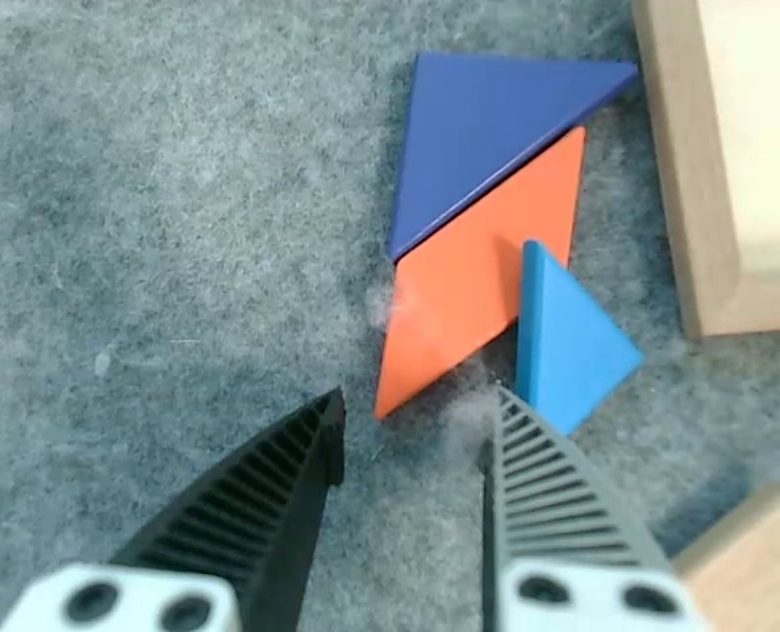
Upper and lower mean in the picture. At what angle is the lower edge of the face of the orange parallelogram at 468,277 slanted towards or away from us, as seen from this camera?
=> 7° towards us
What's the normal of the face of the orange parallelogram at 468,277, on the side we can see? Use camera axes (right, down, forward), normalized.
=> [-0.11, -0.07, -0.99]
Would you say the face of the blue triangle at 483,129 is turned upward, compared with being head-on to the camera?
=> Yes
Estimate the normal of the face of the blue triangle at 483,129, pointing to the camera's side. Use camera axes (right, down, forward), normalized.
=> [-0.14, -0.10, -0.99]
